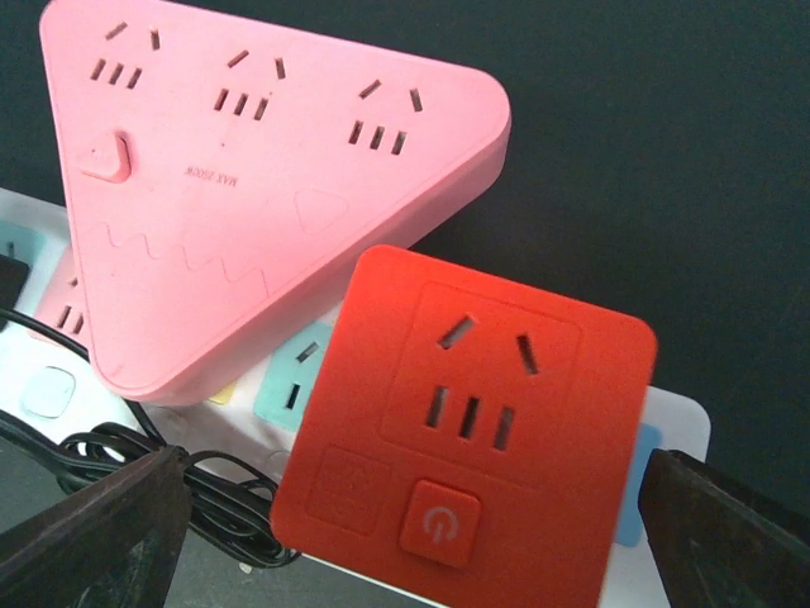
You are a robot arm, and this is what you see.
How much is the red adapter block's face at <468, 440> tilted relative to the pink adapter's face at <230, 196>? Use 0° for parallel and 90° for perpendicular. 1°
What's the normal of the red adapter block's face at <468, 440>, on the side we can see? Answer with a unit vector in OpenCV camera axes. [-0.06, -0.22, -0.97]
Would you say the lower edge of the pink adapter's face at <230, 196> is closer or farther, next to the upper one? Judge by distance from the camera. closer
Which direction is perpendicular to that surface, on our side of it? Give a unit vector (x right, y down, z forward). [-0.05, -0.23, -0.97]
